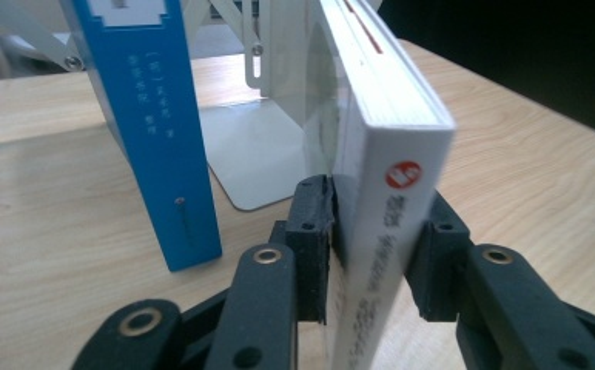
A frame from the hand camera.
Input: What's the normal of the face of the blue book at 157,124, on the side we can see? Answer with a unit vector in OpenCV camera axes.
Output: x=0.42, y=0.62, z=-0.66
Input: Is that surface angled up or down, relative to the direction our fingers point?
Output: down
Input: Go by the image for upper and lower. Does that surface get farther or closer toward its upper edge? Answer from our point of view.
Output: closer
